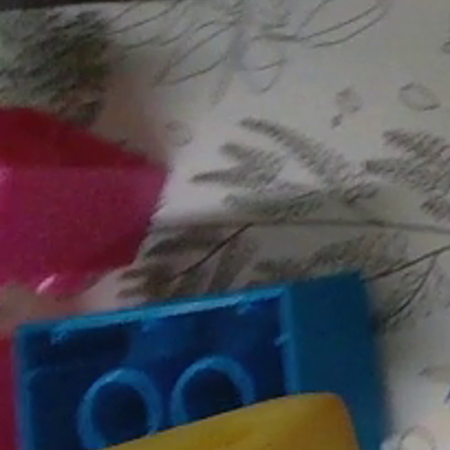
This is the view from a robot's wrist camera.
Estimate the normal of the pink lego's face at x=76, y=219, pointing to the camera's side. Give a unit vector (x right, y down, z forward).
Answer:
(0.72, 0.39, -0.57)
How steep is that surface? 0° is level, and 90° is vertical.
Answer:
89°.
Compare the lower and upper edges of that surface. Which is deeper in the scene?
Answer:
Lower.
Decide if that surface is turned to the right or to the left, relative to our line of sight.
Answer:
Right.
